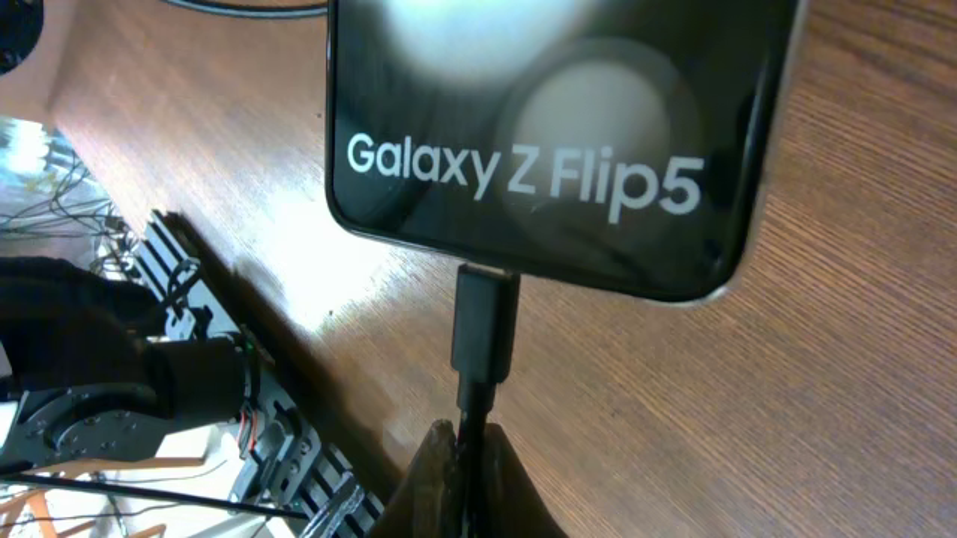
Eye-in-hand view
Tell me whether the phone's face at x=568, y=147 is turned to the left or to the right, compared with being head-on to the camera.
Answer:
left
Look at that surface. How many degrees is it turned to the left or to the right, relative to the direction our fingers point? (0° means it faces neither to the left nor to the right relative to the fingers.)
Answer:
27 degrees left
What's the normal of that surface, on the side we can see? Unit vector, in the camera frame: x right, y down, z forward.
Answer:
(-0.44, 0.16, -0.88)
